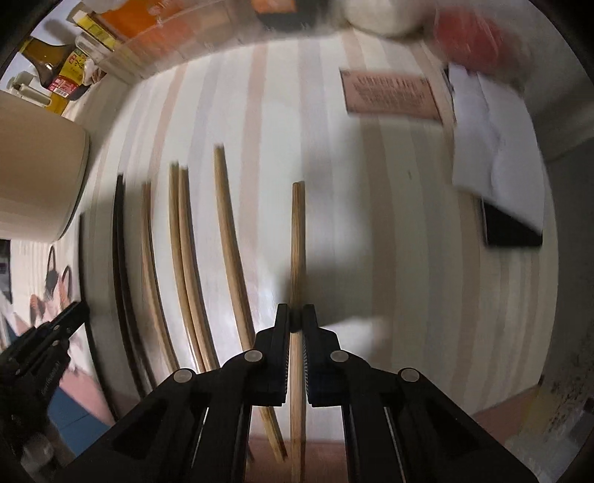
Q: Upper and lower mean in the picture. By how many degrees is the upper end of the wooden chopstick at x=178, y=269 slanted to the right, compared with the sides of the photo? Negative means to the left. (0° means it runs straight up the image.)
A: -7
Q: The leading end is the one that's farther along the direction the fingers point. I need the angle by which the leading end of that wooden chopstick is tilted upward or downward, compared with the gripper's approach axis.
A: up by 72°
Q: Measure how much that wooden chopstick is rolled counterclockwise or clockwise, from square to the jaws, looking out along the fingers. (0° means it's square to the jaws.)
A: CCW by 10°
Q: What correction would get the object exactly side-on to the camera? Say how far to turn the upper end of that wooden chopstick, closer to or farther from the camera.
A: turn it closer to the camera by 4°
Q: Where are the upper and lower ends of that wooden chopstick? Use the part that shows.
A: x=173, y=163 and x=201, y=372
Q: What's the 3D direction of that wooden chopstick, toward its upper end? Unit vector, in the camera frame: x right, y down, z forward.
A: (-0.16, -0.98, 0.11)
